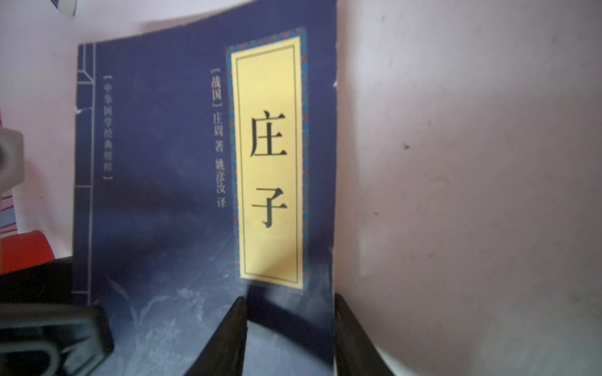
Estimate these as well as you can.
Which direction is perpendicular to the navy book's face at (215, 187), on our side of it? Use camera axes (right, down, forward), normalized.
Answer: x=-0.24, y=0.09, z=-0.97
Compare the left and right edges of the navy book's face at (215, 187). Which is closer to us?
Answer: the right edge
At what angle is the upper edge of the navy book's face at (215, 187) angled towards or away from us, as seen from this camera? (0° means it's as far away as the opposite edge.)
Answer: towards us by 6 deg
